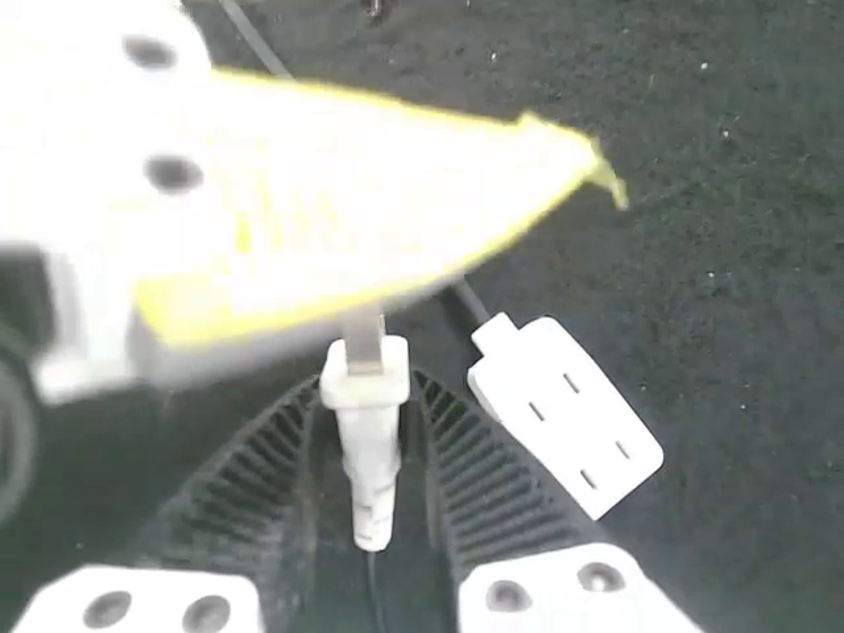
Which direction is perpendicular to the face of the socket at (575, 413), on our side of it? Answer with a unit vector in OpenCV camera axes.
[0.03, -0.21, -0.98]

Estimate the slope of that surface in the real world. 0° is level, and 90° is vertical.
5°

